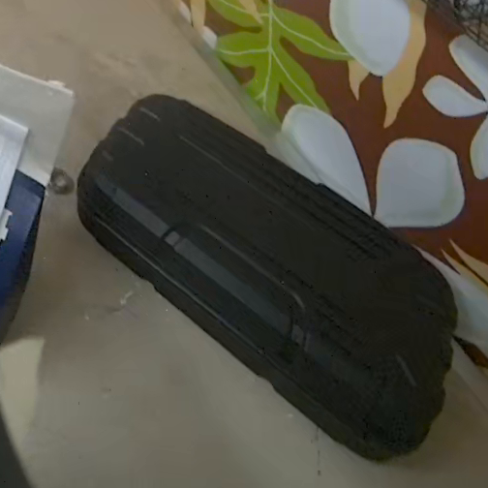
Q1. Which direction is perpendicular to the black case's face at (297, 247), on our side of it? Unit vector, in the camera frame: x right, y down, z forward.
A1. [0.37, -0.54, -0.76]

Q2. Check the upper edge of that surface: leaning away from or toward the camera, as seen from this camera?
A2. Away from the camera

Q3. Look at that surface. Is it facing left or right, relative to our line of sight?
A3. Right

